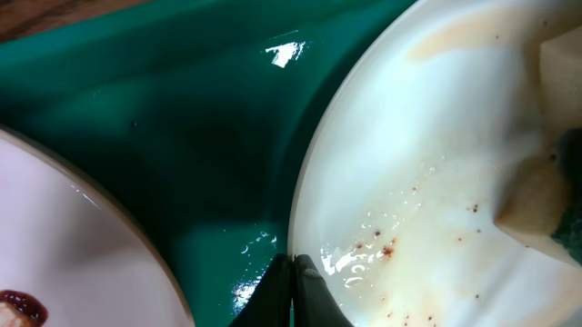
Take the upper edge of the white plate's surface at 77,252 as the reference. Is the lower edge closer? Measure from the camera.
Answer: No
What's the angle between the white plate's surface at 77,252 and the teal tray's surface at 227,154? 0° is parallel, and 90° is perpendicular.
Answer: 3°
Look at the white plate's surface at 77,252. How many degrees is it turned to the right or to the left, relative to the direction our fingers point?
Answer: 10° to the right
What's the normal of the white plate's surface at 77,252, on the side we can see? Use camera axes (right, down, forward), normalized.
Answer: (0.17, 0.25, -0.95)
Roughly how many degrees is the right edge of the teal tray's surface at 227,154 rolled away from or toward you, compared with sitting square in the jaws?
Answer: 7° away from me
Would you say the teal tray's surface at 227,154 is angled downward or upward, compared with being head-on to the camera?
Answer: Downward
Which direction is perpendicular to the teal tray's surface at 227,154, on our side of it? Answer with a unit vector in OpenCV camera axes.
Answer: (0.12, 0.24, -0.96)
